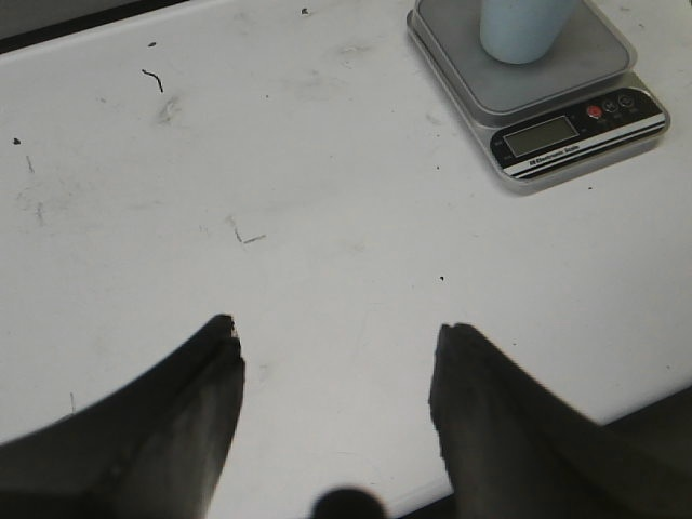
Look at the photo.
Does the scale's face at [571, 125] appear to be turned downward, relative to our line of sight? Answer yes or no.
no
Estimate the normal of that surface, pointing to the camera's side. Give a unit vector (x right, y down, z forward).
(0.02, -0.31, -0.95)
